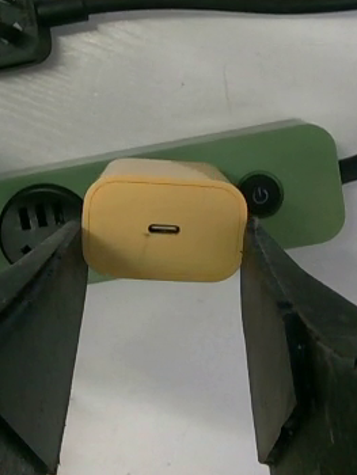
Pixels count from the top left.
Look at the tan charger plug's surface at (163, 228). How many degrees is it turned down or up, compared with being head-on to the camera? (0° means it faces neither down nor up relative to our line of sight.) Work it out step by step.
Normal (right, down, forward): [-0.03, 0.36, -0.93]
Result: 20° down
